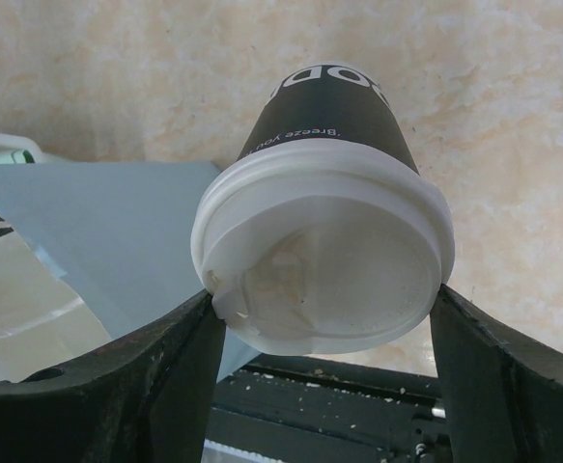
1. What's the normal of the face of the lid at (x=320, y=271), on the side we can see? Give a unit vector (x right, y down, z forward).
x=-0.10, y=0.55, z=-0.83
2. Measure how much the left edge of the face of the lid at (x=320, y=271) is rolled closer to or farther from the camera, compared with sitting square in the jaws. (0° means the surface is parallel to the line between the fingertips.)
Closer by 1 degree
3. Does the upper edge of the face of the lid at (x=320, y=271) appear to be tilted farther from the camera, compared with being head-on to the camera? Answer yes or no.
No
